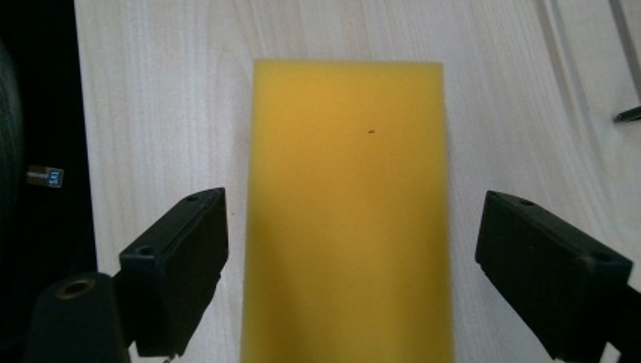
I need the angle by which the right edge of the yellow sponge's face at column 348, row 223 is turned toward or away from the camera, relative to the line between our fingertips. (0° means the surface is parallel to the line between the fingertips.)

0 deg

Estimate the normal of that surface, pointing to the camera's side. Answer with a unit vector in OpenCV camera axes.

x=0.00, y=-0.11, z=-0.99

